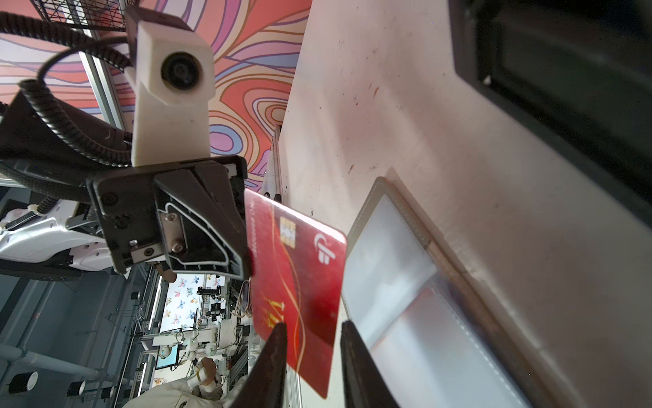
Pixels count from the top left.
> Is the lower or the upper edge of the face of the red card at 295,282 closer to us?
upper
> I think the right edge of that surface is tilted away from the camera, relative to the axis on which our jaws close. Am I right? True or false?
false
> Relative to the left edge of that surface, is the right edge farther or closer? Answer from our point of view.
closer
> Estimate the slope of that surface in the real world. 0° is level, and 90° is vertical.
35°
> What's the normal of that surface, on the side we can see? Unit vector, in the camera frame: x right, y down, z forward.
x=-0.59, y=0.25, z=-0.77
